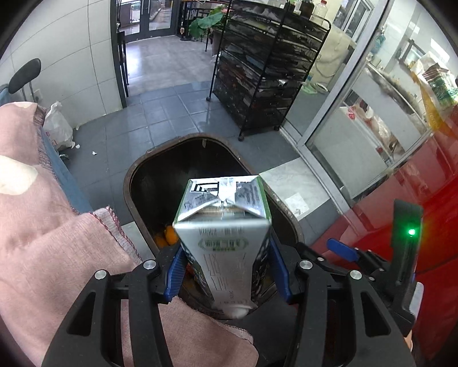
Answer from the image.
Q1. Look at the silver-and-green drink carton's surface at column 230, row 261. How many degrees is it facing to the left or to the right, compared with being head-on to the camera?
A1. right by 1 deg

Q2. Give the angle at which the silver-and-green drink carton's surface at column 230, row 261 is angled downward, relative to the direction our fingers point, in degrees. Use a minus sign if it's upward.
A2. 15

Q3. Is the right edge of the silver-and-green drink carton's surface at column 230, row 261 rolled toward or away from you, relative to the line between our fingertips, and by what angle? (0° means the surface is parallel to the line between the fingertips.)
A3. 0 deg

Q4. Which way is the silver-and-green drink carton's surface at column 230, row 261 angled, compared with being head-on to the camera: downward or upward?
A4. down

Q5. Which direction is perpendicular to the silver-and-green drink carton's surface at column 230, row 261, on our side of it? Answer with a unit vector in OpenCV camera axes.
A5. (0.00, 0.49, -0.87)

